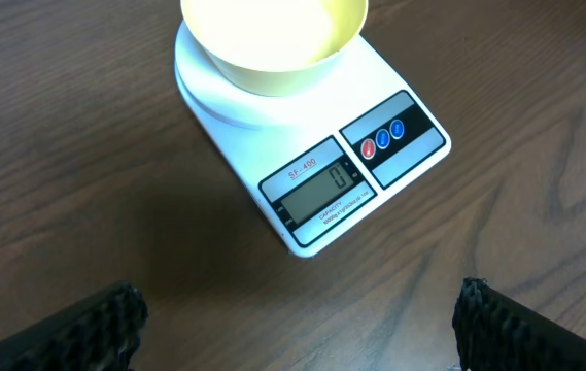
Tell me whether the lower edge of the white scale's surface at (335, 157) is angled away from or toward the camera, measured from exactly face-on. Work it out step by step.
Normal (right, down, forward): [0.08, -0.26, -0.96]
Result: Toward the camera
